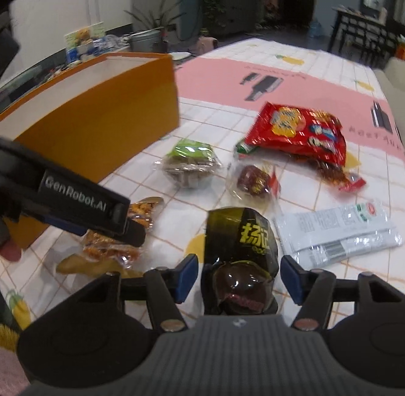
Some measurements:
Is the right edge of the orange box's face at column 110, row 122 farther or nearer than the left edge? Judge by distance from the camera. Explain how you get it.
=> Normal (right, down, forward): x=0.75, y=0.45, z=-0.48
Result: Farther.
